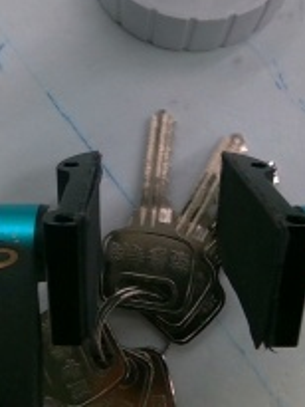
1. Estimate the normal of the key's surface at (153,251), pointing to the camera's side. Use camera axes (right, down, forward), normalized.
x=0.11, y=-0.19, z=-0.98
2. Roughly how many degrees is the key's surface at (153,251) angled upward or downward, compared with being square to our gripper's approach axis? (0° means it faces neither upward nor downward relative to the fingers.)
Upward by 34°
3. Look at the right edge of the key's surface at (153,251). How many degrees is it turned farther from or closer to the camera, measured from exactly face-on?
Farther from the camera by 6°
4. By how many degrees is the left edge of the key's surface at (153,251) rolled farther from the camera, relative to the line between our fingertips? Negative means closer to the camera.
-2
